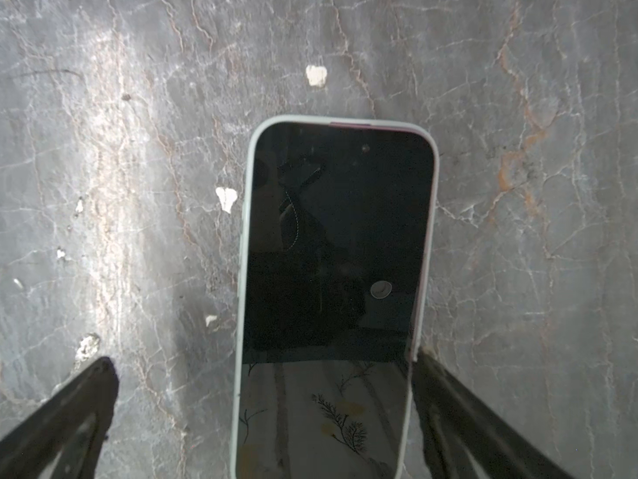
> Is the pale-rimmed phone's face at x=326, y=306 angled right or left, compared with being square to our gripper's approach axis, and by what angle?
Right by 3°
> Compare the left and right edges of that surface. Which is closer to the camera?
The left edge
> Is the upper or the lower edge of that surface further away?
The lower edge
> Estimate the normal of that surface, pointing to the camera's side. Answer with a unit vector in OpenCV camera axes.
x=0.25, y=0.21, z=-0.94
